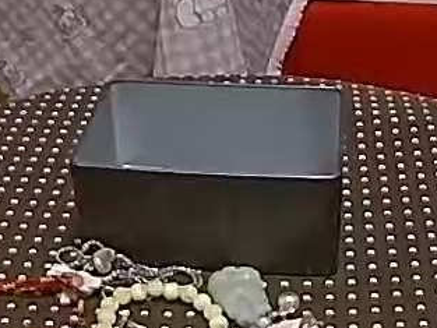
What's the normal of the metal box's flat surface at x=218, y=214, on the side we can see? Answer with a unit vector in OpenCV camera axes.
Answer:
[-0.12, 0.56, -0.82]
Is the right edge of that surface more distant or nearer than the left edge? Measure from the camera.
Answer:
Nearer
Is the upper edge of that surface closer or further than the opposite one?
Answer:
Closer
